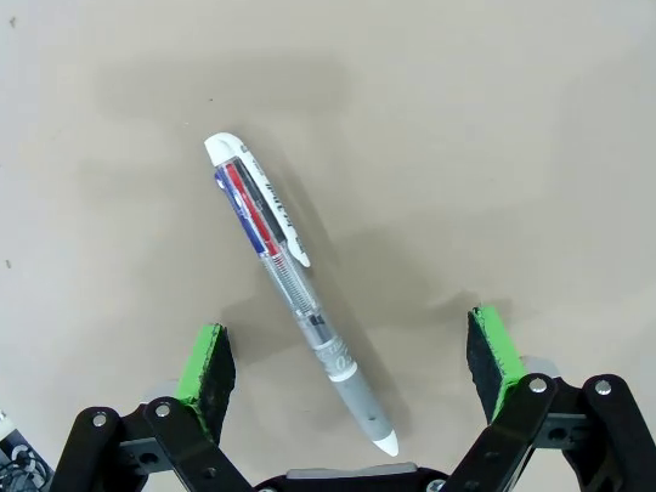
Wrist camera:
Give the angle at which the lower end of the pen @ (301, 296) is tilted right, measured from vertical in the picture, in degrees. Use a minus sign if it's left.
28
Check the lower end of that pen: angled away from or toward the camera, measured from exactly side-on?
away from the camera
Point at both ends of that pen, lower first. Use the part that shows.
(392, 457) and (218, 132)
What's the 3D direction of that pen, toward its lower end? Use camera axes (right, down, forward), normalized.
x=0.41, y=0.86, z=0.31
